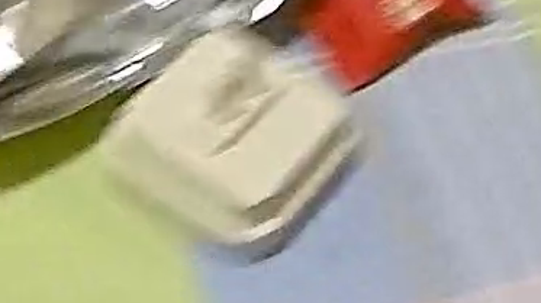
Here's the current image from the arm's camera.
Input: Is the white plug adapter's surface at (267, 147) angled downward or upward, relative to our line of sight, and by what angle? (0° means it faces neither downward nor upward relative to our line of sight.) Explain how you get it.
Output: Normal (right, down, forward): (0.10, -0.55, -0.83)
Result: 34 degrees up
